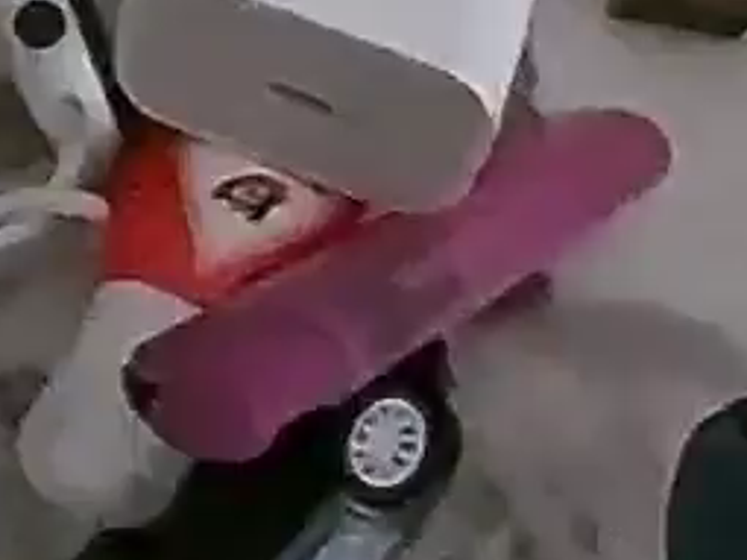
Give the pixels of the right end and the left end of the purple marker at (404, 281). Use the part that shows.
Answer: (655, 122) and (148, 431)
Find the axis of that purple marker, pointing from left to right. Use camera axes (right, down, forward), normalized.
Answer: [0.67, -0.39, 0.63]
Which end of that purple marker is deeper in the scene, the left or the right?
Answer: Right.
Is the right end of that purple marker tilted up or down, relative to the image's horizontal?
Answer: Up.
